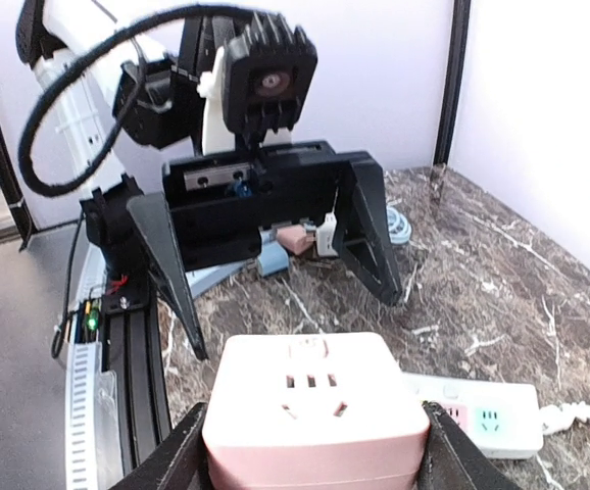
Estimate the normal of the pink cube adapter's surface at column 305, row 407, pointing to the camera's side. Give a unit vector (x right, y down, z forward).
(0.02, -0.98, -0.22)
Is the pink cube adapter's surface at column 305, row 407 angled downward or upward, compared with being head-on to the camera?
upward
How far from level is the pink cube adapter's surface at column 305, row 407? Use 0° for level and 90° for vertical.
24°
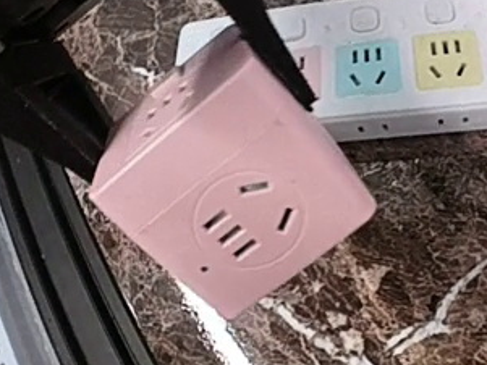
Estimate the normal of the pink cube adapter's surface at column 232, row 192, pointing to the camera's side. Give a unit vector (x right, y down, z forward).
(0.11, 0.41, -0.90)
